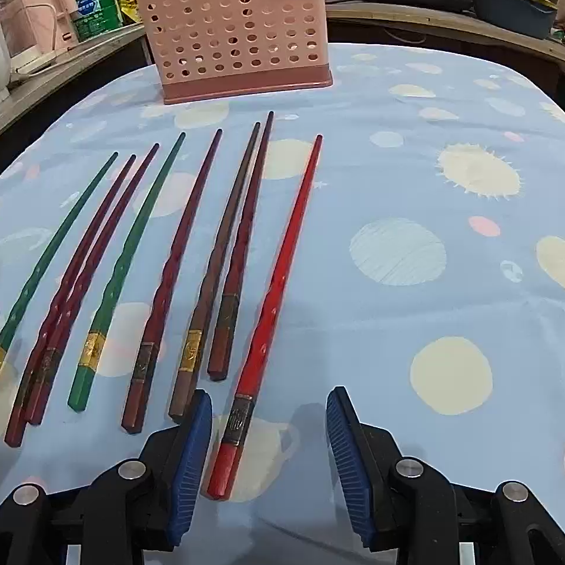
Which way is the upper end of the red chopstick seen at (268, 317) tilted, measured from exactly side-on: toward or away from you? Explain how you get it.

Ends: upper (319, 135); lower (216, 499)
Axis, lower to upper (right, down, forward): (0.21, -0.76, 0.61)
Result: Away from me

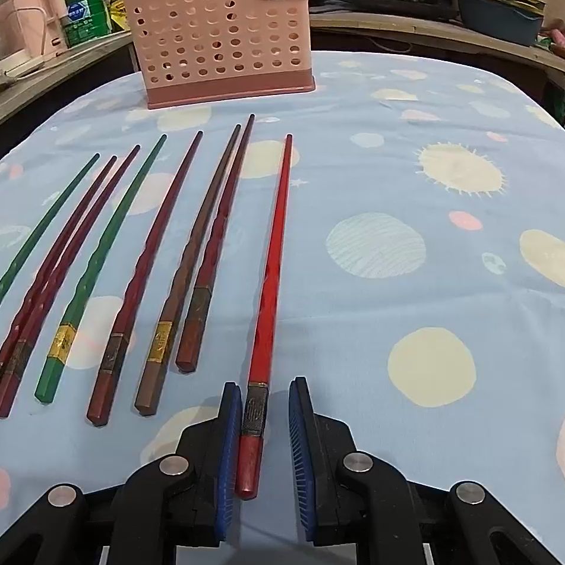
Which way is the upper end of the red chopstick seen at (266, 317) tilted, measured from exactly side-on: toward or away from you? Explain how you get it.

Ends: upper (288, 134); lower (244, 499)
Axis, lower to upper (right, down, forward): (0.07, -0.73, 0.68)
Result: Away from me

